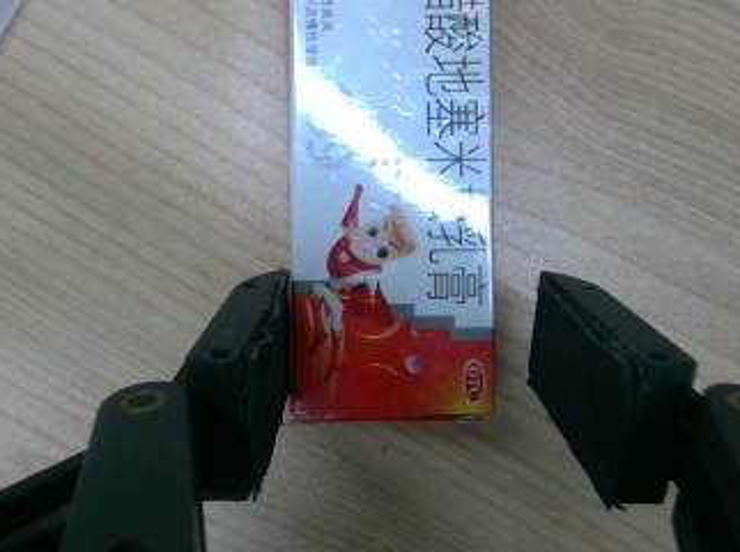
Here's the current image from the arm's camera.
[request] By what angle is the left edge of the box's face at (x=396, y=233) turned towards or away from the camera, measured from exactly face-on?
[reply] 0°
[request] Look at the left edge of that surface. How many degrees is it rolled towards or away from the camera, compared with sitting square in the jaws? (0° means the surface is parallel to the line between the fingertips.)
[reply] away from the camera by 4°
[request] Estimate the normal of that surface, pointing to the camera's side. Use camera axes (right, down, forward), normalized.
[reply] (-0.06, -0.02, -1.00)
